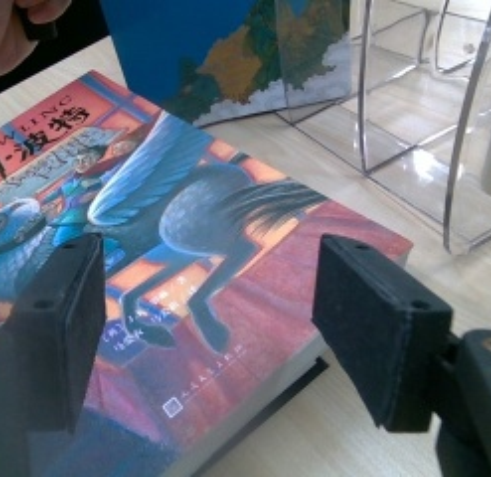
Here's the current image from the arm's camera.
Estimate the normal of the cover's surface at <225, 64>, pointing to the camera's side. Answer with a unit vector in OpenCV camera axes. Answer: x=0.19, y=0.63, z=-0.76
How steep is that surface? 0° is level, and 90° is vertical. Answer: 82 degrees
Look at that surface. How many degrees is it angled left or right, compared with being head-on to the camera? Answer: 10 degrees right
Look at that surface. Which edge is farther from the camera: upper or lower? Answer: lower
